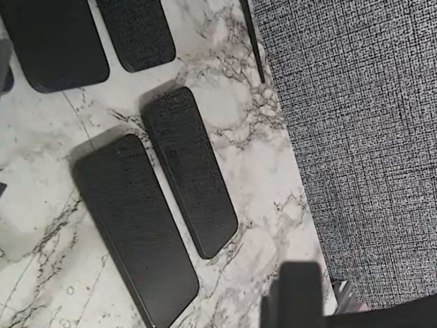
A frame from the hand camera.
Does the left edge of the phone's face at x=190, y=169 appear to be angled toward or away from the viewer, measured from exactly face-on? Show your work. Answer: Normal (right, down, forward): x=0.78, y=-0.15, z=-0.61
Result: toward
